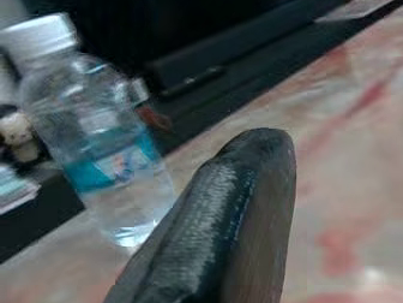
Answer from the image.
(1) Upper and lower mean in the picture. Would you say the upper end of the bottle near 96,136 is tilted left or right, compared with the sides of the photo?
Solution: left
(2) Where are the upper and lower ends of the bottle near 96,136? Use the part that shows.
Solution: 33,20 and 151,238
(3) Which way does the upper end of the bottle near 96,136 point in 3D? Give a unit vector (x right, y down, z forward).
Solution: (-0.38, -0.90, -0.22)
